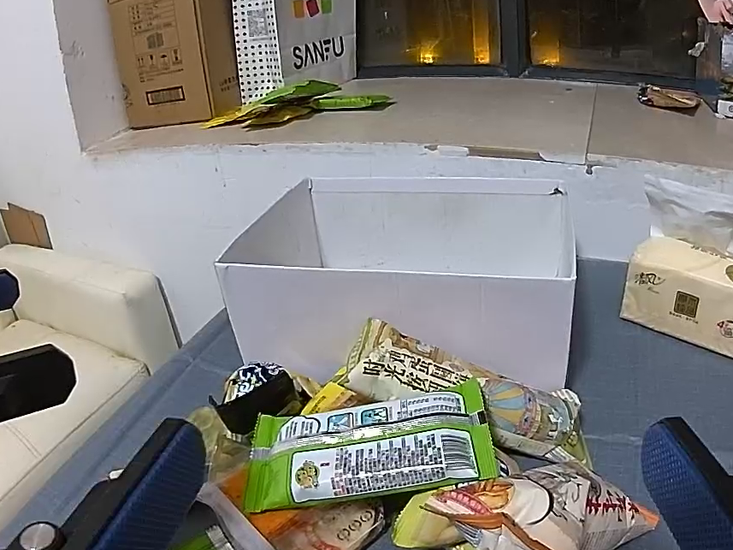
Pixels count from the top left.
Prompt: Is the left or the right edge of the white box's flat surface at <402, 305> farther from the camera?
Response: the left edge

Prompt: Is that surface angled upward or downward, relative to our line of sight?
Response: downward

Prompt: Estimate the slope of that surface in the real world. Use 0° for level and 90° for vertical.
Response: 90°

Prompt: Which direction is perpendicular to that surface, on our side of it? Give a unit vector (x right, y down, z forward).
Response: (-0.27, 0.51, -0.82)

